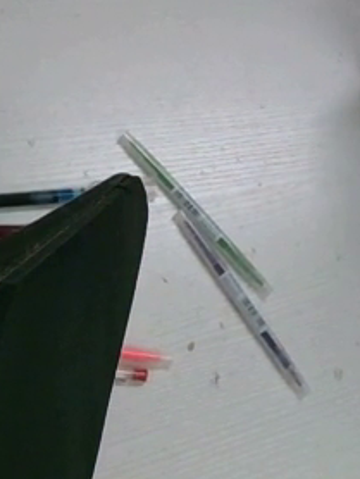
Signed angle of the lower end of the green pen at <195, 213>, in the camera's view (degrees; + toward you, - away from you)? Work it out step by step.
Ends: lower <268, 293>; upper <122, 134>
Axis, upper to lower (right, down, forward): [0.68, 0.74, -0.02]
Result: 2
